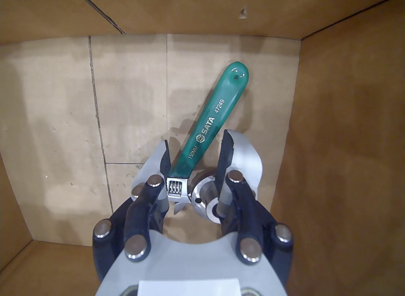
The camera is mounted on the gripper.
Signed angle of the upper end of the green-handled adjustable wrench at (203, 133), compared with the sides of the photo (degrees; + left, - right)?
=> -29
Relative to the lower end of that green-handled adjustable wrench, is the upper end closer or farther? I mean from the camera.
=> closer
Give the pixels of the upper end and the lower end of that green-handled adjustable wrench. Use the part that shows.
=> (241, 62) and (167, 199)
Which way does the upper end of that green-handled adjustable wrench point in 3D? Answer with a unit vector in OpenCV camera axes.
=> (0.47, -0.84, -0.26)
